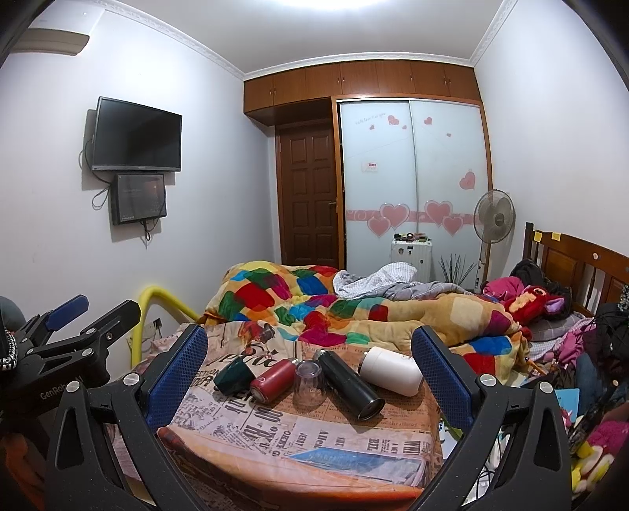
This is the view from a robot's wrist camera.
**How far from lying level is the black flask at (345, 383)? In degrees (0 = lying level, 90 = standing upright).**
2°

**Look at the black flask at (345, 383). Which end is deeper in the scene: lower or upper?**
the upper end

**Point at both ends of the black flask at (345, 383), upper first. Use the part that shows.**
(317, 349) and (374, 417)

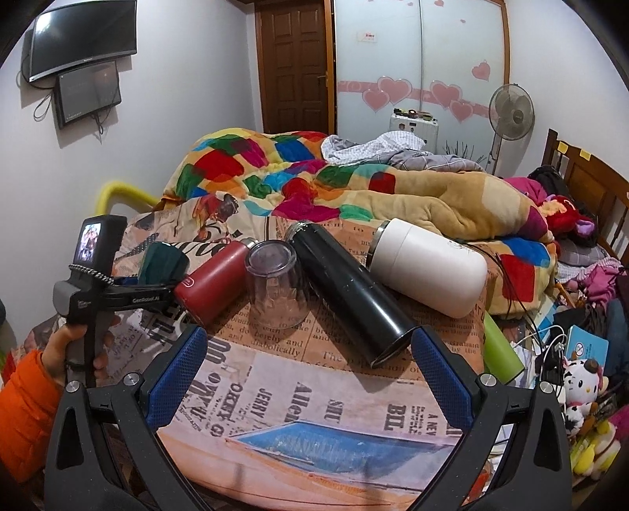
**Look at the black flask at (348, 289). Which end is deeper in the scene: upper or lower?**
the upper end

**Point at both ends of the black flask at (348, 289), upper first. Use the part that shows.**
(297, 224) and (398, 354)

